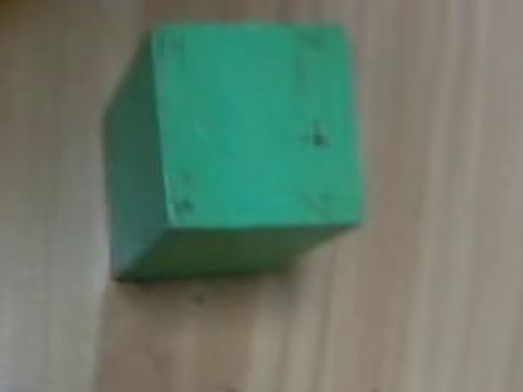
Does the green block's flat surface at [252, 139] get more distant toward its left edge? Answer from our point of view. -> no
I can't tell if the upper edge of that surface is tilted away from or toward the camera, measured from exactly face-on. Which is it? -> away
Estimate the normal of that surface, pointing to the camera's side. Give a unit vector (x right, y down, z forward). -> x=0.42, y=-0.30, z=-0.86
